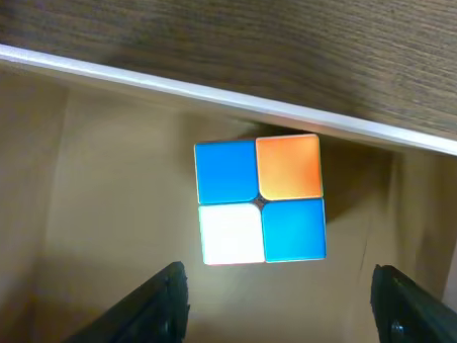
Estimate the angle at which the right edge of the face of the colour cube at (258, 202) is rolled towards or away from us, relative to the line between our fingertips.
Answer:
Towards us by 4°
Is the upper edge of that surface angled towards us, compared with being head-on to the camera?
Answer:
Yes
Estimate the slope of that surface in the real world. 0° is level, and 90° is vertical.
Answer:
1°
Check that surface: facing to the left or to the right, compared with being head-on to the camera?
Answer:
To the left
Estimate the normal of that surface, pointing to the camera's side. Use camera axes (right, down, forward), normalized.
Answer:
(-0.23, 0.08, -0.97)
